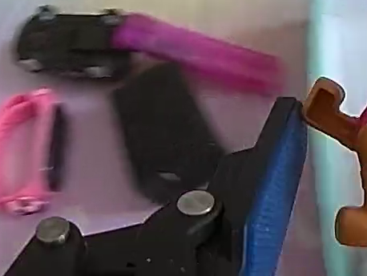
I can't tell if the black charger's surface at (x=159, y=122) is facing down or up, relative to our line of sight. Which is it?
Up.

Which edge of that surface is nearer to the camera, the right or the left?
The right edge.

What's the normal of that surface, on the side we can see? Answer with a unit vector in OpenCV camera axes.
(-0.37, -0.37, -0.85)

